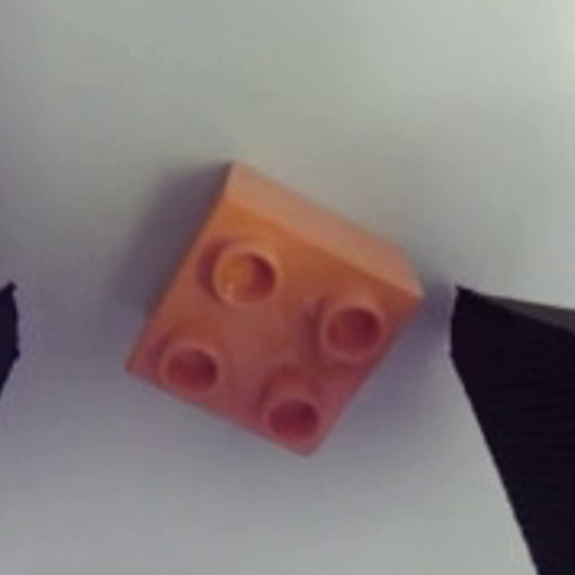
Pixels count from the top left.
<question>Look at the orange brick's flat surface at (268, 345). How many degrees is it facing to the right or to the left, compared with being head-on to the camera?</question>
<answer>0°</answer>
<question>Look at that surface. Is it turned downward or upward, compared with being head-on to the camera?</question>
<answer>Downward</answer>
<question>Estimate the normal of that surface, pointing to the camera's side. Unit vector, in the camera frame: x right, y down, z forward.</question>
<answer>(0.02, 0.34, -0.94)</answer>
